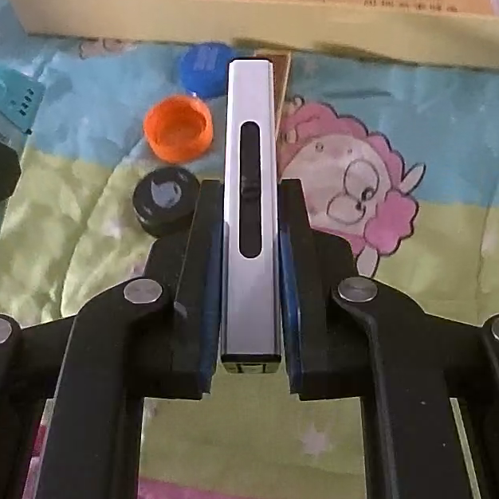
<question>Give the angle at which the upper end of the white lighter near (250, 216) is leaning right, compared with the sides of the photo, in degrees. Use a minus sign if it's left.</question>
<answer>0</answer>
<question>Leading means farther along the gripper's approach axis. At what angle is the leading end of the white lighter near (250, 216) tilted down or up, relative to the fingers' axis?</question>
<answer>35° up.</answer>
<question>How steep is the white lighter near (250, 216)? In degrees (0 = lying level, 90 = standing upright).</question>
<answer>7°.</answer>
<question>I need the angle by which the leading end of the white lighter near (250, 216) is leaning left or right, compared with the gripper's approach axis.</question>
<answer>0°.</answer>
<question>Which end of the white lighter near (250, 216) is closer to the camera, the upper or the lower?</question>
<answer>Lower.</answer>
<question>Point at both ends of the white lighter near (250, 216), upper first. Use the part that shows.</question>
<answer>(251, 59) and (249, 372)</answer>
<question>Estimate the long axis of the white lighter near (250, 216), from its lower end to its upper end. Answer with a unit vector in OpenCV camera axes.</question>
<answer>(0.01, -0.95, 0.32)</answer>
